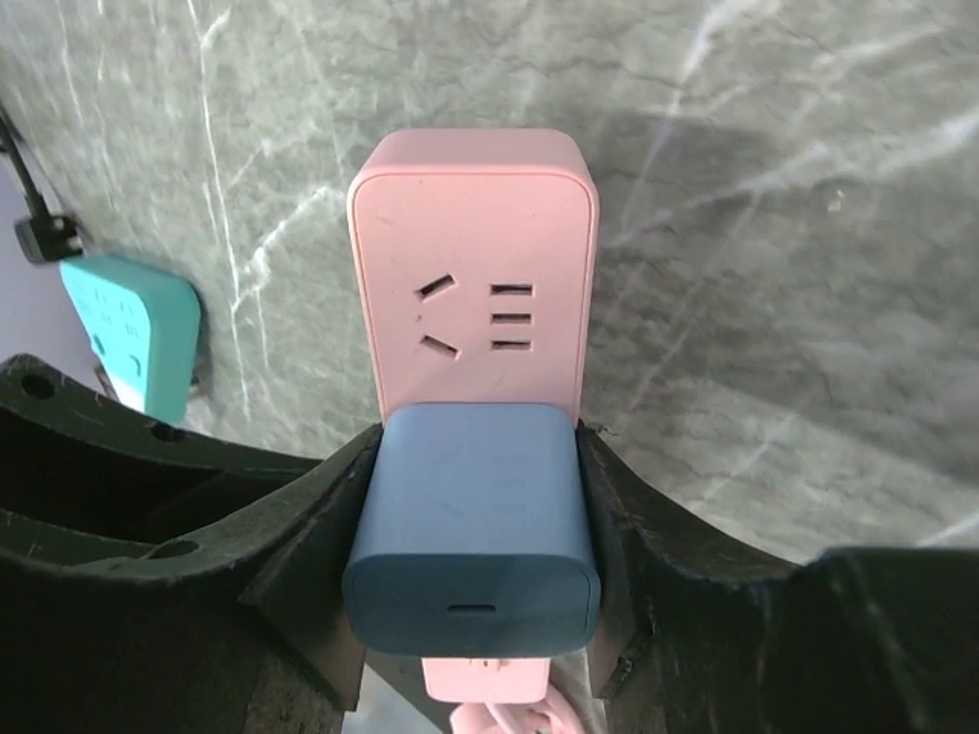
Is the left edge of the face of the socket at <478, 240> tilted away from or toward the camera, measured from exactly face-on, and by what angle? Away by 3°
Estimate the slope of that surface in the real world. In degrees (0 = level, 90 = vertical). 38°
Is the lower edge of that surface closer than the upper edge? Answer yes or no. No
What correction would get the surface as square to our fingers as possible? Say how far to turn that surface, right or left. 0°
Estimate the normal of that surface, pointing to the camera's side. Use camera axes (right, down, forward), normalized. (-0.03, 0.61, -0.79)
